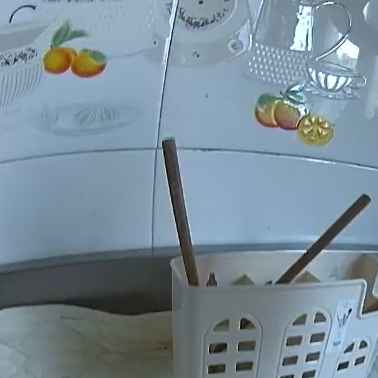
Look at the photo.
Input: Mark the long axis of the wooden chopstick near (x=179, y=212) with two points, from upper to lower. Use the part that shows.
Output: (x=167, y=138) and (x=194, y=286)
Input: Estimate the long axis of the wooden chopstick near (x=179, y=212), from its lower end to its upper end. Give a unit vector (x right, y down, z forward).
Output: [-0.16, -0.89, -0.42]
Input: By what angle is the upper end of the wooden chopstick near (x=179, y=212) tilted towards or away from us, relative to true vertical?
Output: 15° towards
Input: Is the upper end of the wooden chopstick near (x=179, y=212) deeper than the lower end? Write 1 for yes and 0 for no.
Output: 0
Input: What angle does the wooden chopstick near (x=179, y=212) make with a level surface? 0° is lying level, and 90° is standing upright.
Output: 71°
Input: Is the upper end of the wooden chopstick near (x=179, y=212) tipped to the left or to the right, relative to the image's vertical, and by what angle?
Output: 10° left
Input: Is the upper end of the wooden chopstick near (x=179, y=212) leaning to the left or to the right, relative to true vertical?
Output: Left
